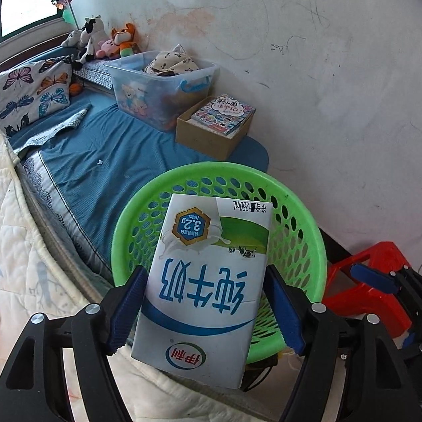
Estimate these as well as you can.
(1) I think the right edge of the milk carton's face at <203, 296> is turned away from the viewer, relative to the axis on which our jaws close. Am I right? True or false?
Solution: false
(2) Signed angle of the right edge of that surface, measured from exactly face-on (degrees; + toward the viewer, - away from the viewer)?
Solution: 9
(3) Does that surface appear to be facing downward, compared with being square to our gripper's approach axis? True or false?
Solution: false
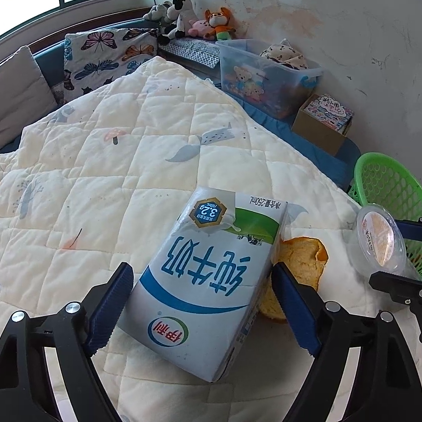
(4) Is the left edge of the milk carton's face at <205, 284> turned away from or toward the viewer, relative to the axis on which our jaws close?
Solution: away
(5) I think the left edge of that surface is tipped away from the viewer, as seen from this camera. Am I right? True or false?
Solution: true
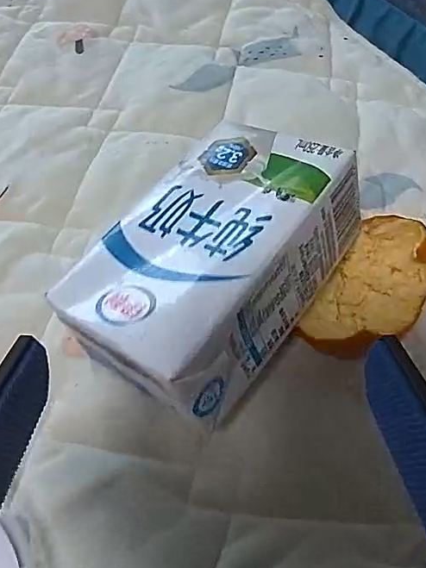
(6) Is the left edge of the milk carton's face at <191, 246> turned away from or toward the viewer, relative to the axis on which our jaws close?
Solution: away
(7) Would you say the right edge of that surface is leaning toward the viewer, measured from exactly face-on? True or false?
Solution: true
